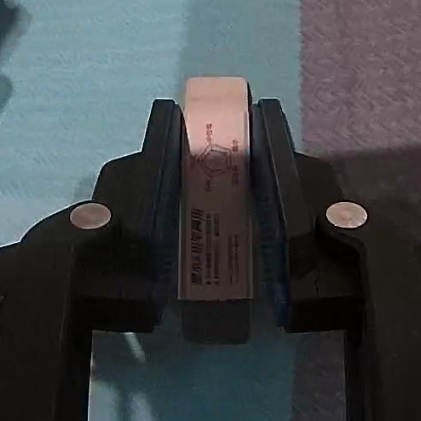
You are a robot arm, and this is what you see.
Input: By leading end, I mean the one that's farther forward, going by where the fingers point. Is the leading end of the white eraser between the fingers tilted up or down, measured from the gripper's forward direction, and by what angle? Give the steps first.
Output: Ends: upper (214, 76); lower (222, 343)
Axis, lower to upper (right, down, forward): x=-0.03, y=-0.98, z=0.20
Fingers: x=0.01, y=-0.64, z=0.77
Result: 38 degrees up
